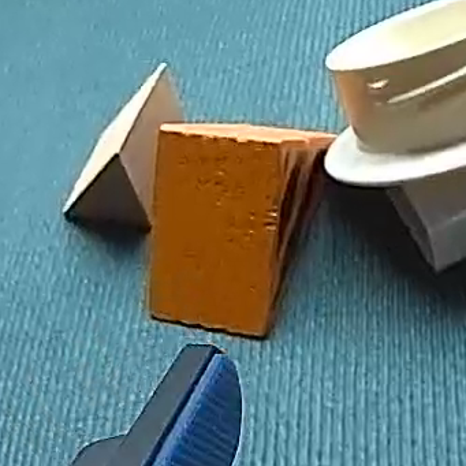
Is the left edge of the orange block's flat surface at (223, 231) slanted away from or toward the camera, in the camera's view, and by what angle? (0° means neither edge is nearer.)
Away by 25 deg
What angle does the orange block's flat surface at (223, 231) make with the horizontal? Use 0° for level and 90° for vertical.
43 deg
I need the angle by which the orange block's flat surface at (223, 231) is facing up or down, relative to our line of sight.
Down by 7 deg
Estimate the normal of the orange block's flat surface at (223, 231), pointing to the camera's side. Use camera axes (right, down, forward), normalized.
[-0.41, 0.11, -0.91]
